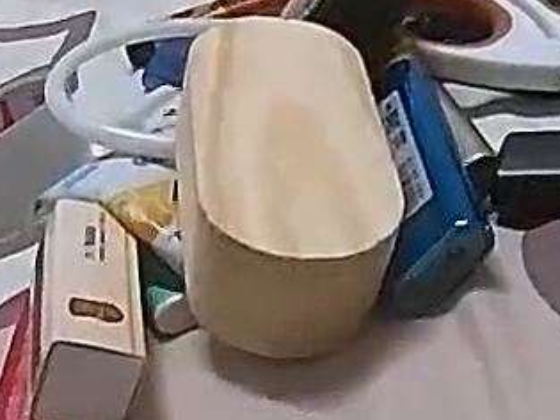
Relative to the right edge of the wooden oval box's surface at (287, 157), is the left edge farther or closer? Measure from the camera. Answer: closer
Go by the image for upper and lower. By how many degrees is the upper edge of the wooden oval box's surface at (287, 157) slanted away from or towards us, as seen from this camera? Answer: away by 53 deg
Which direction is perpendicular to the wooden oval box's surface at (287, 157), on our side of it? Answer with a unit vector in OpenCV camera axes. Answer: [0.11, -0.77, -0.63]
